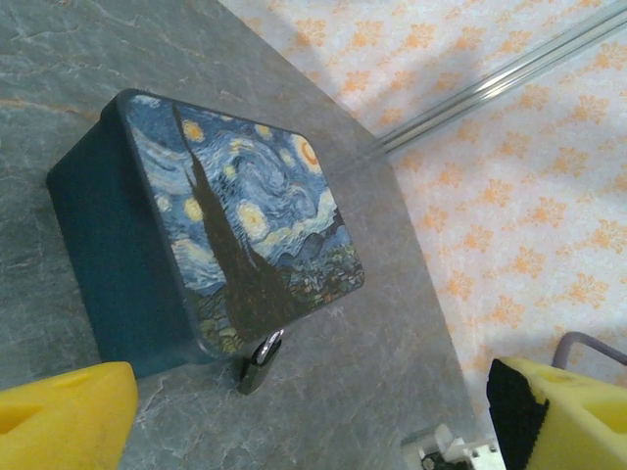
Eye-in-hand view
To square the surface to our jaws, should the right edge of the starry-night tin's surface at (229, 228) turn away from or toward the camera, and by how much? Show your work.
Normal (right, down, forward): (0.79, -0.37, -0.48)
Line between the fingertips: (1.00, -0.02, -0.01)
Result: Turn it 54° toward the camera
